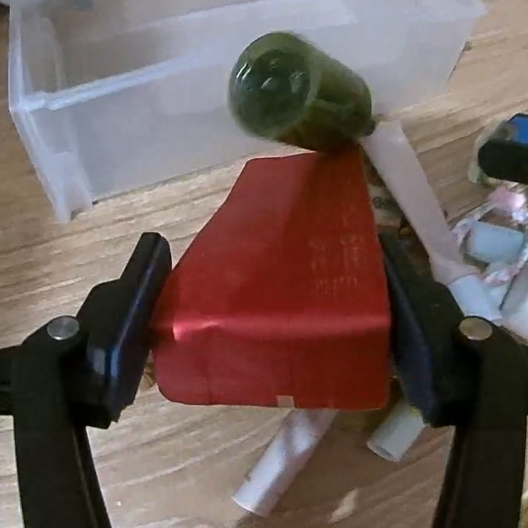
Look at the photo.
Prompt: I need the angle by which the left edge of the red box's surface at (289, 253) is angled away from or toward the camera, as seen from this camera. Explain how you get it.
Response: Normal (right, down, forward): [-0.10, -0.83, -0.55]
Result: 8° away.

